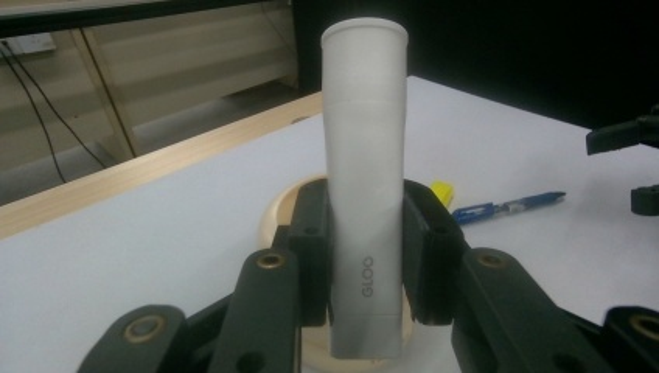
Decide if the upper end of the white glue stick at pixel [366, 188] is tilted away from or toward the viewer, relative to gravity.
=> Away
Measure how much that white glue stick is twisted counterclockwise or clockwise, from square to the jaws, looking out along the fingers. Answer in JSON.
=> {"direction": "CCW", "degrees": 1}
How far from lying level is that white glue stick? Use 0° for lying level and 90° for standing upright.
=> 55 degrees
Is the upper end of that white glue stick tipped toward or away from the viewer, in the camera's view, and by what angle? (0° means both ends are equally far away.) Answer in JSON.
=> {"direction": "toward", "degrees": 4}
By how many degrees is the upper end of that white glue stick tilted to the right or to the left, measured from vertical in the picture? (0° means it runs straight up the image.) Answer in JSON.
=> {"direction": "left", "degrees": 1}
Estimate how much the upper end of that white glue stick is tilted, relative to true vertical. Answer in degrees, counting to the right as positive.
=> -7
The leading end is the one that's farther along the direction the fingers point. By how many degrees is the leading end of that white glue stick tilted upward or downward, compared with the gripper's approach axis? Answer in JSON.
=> {"direction": "up", "degrees": 75}
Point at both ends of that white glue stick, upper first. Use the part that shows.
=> [363, 18] and [369, 359]
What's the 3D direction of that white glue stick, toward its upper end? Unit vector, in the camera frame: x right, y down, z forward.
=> x=-0.02, y=-1.00, z=-0.05
